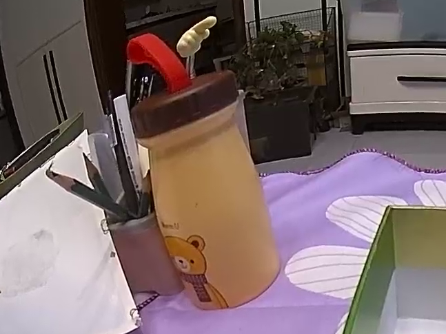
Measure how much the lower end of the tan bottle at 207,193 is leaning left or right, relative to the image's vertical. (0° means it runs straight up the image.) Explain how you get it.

Ends: lower 240,305; upper 184,81
Result: right by 14°

